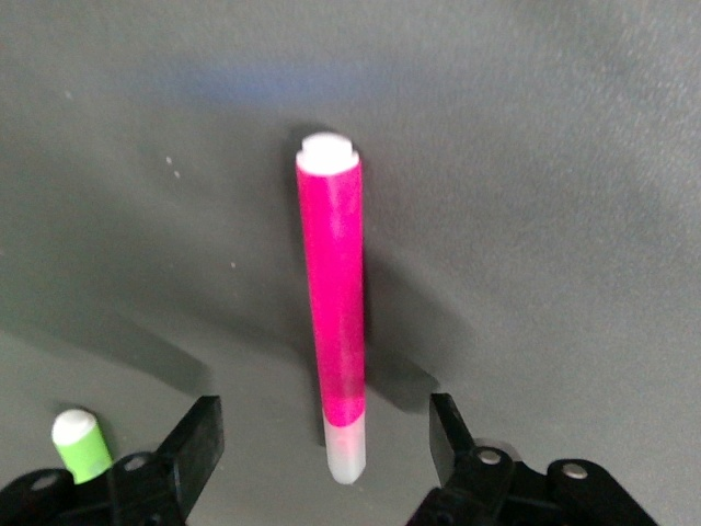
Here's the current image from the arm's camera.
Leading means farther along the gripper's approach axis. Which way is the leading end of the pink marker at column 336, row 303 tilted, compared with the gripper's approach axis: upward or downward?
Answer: Downward.
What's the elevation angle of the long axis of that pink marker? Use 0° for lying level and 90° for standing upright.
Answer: 0°.
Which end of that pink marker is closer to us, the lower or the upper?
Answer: The upper end.
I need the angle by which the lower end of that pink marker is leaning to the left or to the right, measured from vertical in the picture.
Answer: 4° to the right.
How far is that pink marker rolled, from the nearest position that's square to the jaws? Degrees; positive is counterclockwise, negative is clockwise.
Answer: 1
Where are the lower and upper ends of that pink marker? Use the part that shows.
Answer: column 349, row 484 and column 323, row 132
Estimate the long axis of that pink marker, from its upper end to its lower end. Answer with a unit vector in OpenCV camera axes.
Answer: (0.04, 0.84, 0.53)
